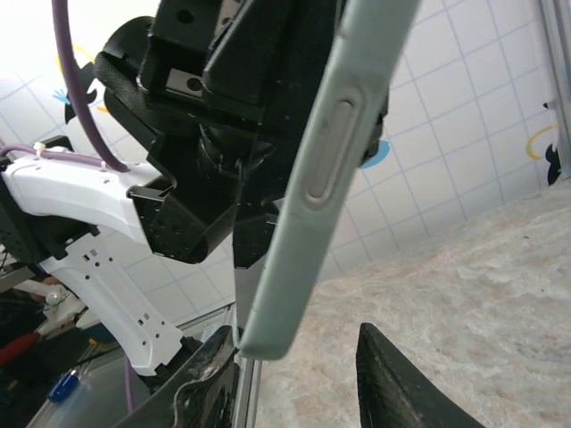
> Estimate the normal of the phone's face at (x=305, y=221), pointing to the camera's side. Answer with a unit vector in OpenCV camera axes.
[-0.06, 0.37, -0.93]
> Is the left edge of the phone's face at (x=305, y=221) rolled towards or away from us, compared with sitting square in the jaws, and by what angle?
2 degrees away.
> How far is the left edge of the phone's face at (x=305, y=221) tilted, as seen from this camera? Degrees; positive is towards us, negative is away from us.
0
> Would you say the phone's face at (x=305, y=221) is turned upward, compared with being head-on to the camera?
No.
